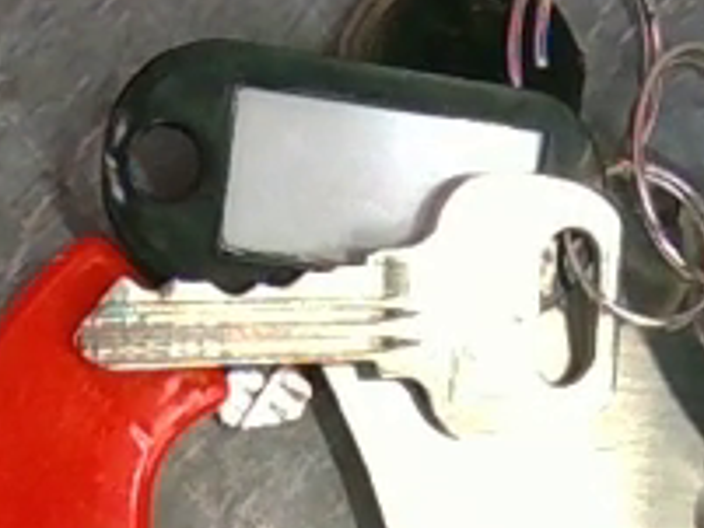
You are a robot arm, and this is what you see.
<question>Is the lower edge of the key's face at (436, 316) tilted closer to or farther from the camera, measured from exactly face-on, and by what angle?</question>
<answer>Farther by 6°.</answer>
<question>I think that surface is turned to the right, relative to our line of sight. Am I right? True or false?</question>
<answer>True.</answer>
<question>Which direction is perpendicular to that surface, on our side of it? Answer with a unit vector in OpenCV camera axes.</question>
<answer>x=0.29, y=0.06, z=-0.96</answer>
